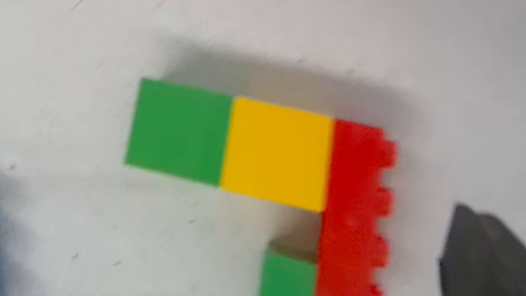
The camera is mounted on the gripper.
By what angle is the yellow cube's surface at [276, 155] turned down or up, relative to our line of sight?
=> 1° up
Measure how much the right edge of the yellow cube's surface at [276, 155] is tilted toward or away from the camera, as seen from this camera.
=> 1° toward
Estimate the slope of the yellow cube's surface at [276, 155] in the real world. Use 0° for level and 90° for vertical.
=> 1°
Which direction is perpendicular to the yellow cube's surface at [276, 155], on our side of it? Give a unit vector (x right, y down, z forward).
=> (-0.04, -0.03, -1.00)
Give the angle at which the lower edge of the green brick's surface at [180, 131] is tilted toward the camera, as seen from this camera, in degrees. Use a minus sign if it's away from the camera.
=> 2
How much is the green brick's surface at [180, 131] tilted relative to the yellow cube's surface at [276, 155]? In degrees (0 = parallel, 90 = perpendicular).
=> 0°
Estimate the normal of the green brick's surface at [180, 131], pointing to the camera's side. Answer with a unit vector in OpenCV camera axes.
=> (-0.04, -0.02, -1.00)
